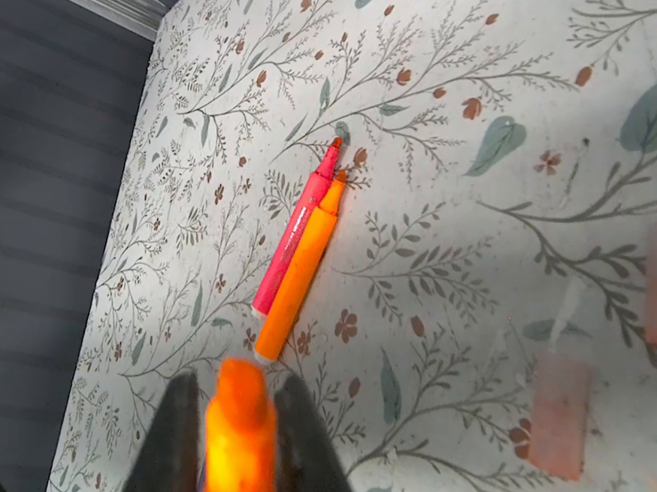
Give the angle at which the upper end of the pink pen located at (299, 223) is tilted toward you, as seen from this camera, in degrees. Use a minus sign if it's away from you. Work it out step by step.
Ends: upper (340, 137); lower (255, 312)
Axis, lower to upper (right, down, forward): [0.47, -0.86, -0.18]
Result: 10
